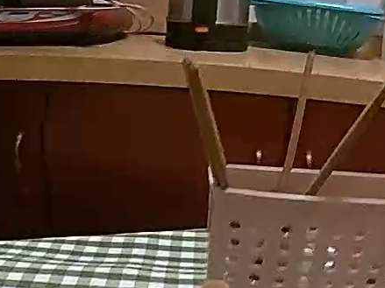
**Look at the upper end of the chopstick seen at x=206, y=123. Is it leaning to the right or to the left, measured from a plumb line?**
to the left

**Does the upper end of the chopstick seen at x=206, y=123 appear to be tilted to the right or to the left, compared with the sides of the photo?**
to the left

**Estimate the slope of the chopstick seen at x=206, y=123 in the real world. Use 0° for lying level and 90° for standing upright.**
67°

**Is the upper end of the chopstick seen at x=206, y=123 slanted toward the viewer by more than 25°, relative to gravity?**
no

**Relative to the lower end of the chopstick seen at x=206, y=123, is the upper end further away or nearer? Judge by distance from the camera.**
nearer

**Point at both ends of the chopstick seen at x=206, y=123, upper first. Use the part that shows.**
x=188, y=57 and x=224, y=189

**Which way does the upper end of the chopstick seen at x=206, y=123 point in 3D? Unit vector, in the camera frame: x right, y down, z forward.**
[-0.25, -0.85, -0.47]

